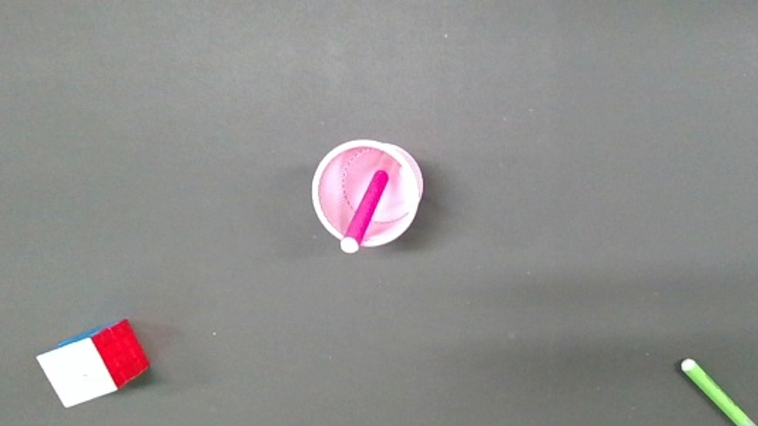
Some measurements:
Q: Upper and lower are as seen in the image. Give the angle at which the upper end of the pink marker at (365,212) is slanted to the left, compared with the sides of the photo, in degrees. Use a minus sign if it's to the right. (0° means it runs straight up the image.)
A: -25
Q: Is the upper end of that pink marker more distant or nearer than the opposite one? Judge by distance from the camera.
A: more distant
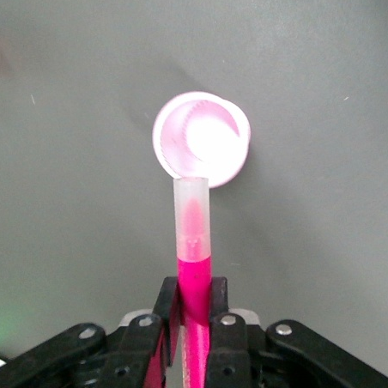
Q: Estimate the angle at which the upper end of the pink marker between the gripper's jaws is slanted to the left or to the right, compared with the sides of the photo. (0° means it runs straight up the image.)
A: to the left by 1°
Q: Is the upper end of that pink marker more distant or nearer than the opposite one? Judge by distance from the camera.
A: nearer
